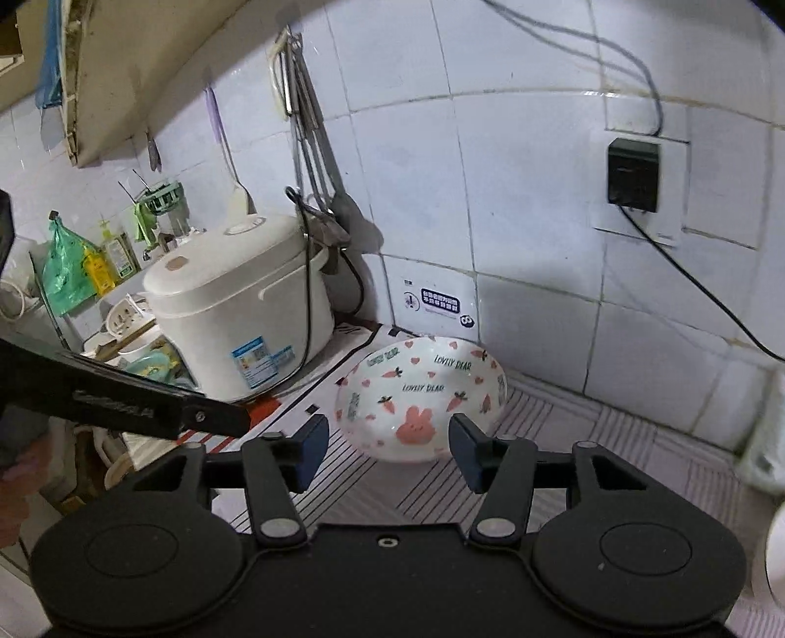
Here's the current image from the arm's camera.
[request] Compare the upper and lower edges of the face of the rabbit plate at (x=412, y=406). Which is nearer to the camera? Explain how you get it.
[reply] Normal (right, down, forward): (-0.20, -0.81, -0.55)
Result: The lower edge.
